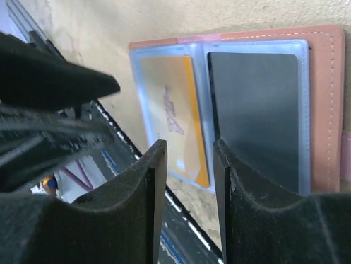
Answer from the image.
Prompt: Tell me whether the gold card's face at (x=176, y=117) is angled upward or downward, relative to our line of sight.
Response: downward

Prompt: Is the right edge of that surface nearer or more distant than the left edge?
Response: nearer

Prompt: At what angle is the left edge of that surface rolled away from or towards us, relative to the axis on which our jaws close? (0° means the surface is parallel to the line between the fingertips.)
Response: away from us by 48°

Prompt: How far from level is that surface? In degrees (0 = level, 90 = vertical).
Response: 2°

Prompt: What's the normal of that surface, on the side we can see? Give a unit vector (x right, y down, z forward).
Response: [-0.78, 0.33, -0.53]

